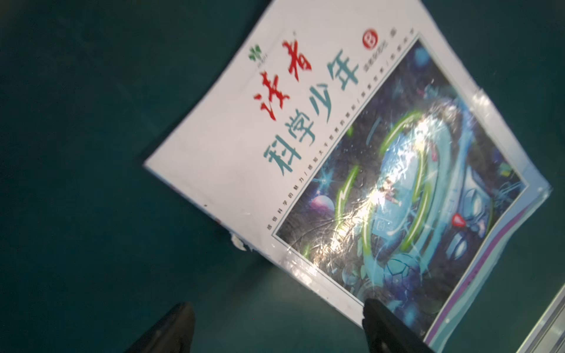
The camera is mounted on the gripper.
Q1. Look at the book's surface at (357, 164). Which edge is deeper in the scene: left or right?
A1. The right edge.

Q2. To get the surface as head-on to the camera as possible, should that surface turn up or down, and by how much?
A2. Turn it up by 2°.

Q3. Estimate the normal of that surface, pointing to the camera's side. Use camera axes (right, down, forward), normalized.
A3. [0.21, 0.07, -0.97]

